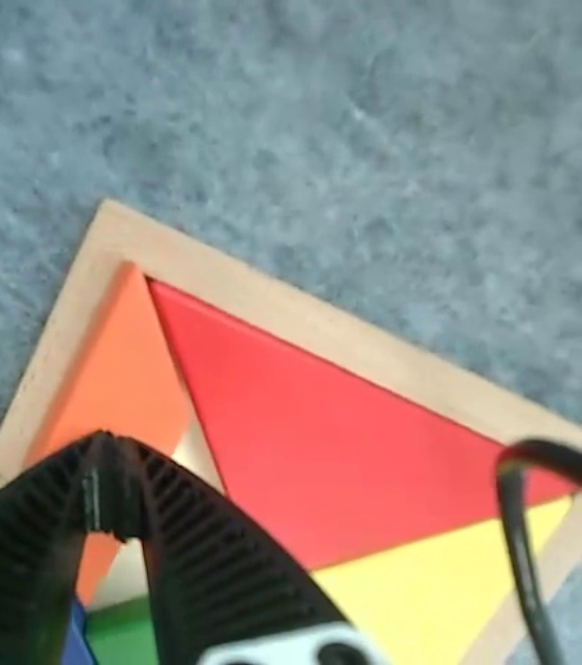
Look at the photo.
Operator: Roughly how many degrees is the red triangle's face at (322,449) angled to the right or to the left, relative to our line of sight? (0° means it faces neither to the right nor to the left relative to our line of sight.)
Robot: right by 13 degrees
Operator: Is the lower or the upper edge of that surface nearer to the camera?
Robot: upper
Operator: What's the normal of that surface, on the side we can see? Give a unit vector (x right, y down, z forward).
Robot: x=0.17, y=0.25, z=-0.95
